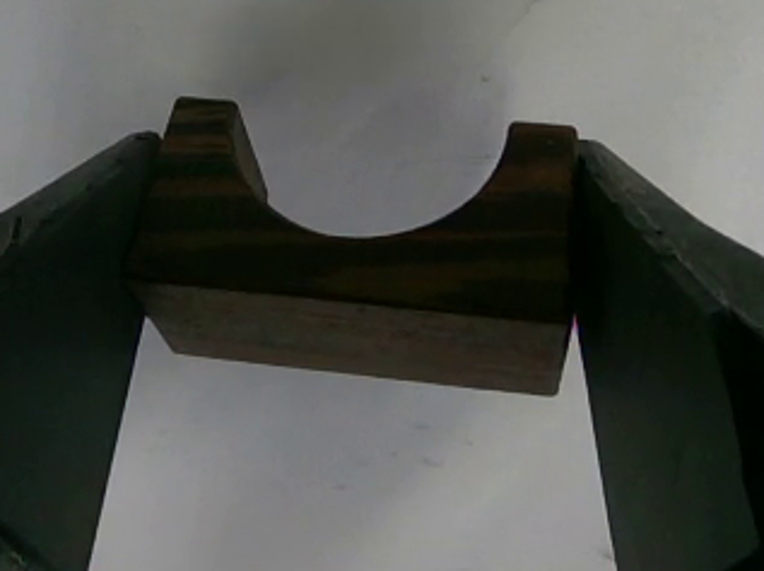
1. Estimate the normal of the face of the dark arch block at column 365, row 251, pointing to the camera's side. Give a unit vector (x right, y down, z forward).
(-0.09, -0.35, -0.93)
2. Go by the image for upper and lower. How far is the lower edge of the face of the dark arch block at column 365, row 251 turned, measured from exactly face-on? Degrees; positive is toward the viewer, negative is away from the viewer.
23
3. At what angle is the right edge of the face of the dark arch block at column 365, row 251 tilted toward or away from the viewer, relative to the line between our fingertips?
4 degrees toward
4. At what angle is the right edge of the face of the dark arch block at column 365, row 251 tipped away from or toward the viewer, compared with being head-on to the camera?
6 degrees toward
